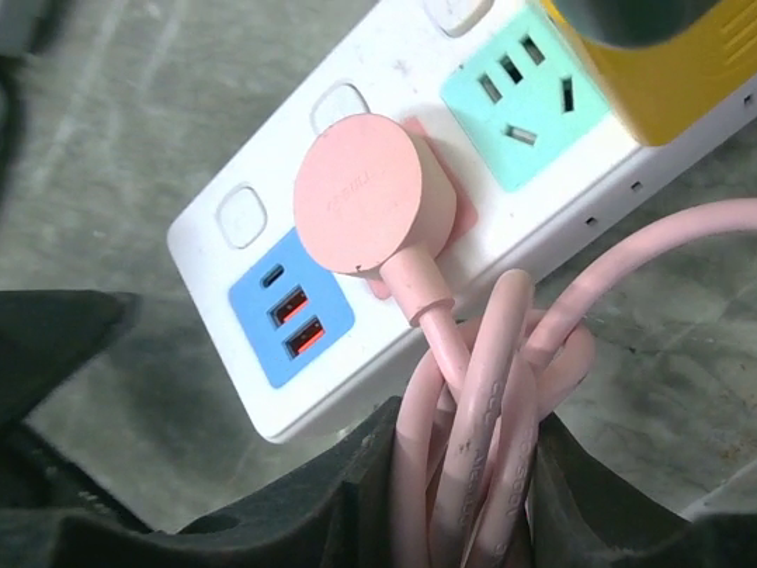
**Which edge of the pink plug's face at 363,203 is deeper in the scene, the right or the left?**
the left edge

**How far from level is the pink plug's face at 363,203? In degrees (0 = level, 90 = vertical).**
11°

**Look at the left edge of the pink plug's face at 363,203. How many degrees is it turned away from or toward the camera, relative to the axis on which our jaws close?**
away from the camera by 21°

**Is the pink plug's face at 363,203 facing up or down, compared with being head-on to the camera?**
up

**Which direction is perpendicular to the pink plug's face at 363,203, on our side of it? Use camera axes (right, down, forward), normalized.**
(-0.53, -0.12, -0.84)

